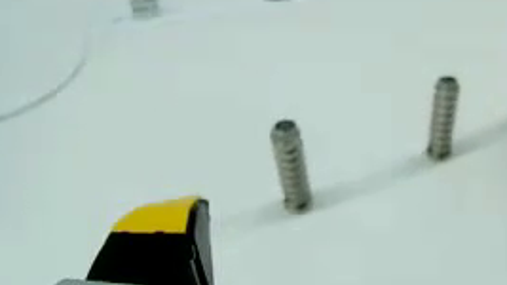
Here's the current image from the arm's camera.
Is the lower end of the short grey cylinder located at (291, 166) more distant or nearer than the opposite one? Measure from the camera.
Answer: More distant
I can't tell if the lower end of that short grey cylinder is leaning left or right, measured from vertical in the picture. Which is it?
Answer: Right
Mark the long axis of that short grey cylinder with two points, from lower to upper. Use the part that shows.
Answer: (300, 211) and (283, 120)
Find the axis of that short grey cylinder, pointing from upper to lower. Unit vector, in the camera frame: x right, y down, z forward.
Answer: [0.16, 0.76, 0.63]
